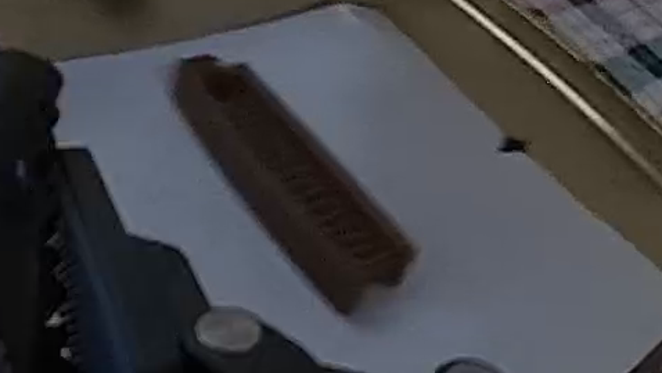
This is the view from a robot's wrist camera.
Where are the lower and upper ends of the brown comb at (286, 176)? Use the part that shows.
(383, 296) and (185, 58)
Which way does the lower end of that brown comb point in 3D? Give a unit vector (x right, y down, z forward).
(0.60, 0.66, -0.46)
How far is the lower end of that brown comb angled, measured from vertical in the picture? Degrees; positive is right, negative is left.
40
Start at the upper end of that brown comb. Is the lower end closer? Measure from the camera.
yes
